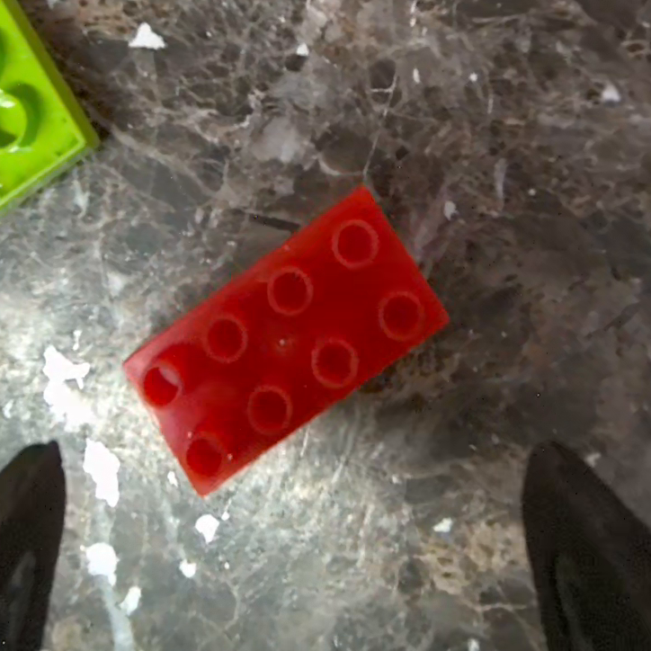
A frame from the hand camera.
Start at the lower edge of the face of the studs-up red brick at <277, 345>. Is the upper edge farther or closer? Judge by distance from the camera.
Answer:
closer
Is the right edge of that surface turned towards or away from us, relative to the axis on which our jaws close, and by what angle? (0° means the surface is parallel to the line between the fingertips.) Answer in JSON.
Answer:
{"direction": "towards", "degrees": 4}
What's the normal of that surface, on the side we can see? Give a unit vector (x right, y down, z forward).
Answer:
(0.00, 0.26, -0.97)
